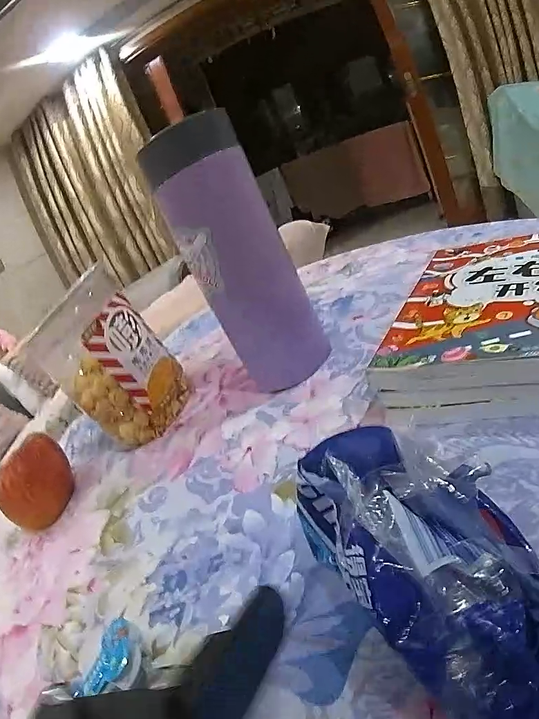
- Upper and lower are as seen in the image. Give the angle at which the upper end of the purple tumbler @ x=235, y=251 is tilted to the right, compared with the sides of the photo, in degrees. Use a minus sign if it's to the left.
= -26
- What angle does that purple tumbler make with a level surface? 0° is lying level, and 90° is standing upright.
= 88°
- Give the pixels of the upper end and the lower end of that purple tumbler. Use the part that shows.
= x=176, y=121 and x=302, y=382
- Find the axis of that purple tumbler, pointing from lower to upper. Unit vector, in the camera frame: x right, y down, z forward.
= [-0.47, -0.81, -0.34]
